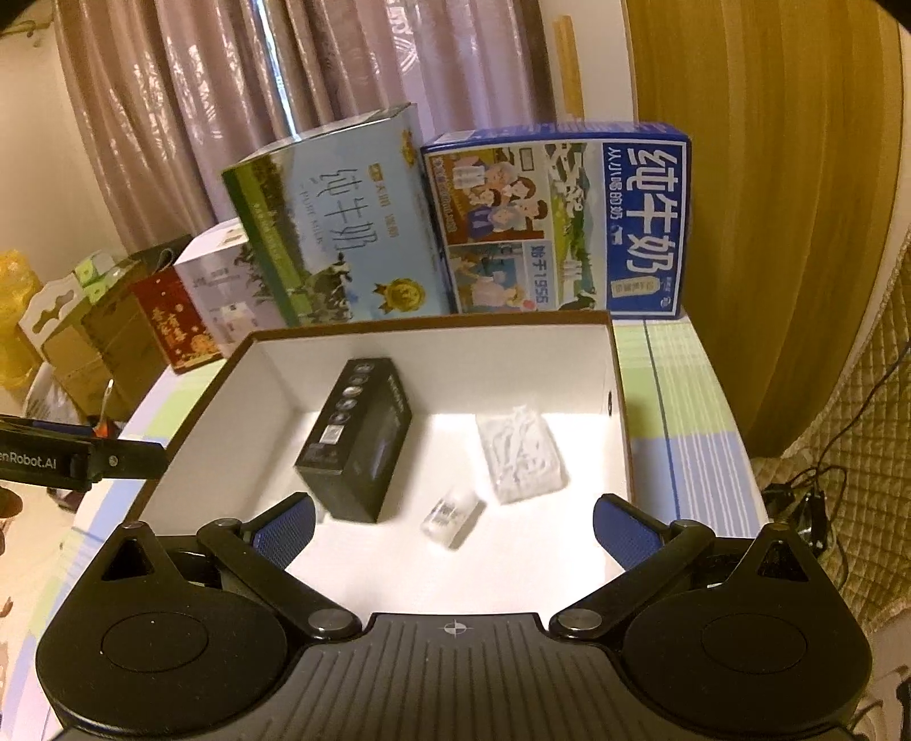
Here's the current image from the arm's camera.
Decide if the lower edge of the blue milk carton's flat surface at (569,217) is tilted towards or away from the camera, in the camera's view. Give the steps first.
Normal (right, down, forward): (-0.19, 0.65, -0.73)
Result: away
